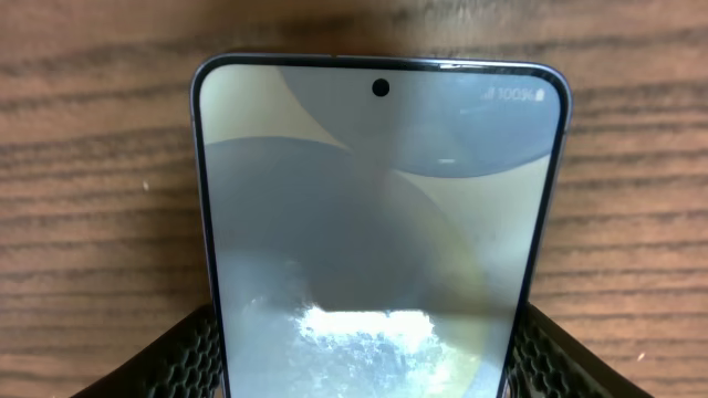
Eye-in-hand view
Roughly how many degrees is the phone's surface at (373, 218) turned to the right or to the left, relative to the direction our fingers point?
1° to the left
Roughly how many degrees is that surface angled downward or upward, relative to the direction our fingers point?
5° upward
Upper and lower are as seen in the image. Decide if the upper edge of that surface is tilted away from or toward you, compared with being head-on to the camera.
Toward me
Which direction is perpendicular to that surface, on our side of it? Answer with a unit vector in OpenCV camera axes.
[-0.02, 0.35, -0.94]
